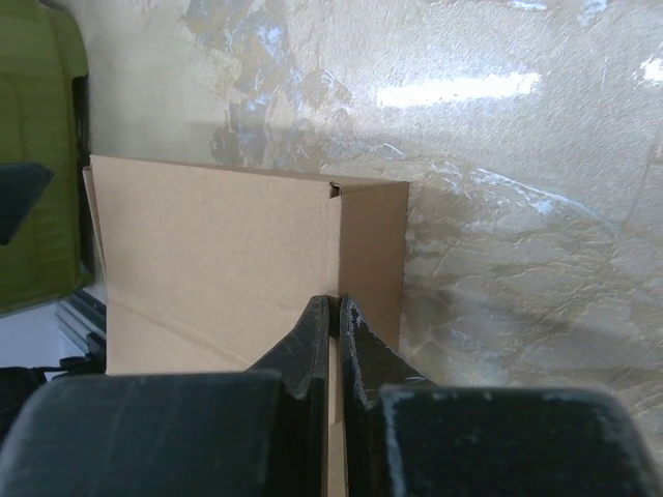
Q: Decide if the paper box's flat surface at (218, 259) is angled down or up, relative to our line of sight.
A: Down.
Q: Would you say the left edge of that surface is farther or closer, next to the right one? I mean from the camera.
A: Farther.
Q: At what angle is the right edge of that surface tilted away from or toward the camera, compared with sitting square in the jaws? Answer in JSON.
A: {"direction": "toward", "degrees": 36}
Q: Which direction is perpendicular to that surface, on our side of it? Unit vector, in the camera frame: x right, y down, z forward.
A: (-0.61, 0.18, -0.77)
